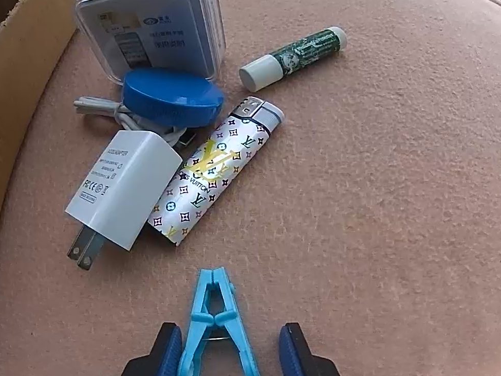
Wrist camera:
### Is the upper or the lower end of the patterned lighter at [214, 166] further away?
The upper end.

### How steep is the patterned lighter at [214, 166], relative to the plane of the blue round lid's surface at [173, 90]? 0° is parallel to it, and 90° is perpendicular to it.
35°.

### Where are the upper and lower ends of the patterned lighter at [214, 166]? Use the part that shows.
[271, 102] and [159, 232]

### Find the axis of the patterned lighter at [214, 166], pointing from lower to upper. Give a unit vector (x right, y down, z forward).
[0.60, -0.74, 0.31]

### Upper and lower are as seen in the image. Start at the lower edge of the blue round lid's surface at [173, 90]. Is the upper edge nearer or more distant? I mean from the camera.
More distant.

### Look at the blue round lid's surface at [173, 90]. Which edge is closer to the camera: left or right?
The left edge.

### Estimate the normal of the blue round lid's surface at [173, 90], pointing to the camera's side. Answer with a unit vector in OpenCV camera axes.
[0.38, -0.72, -0.58]

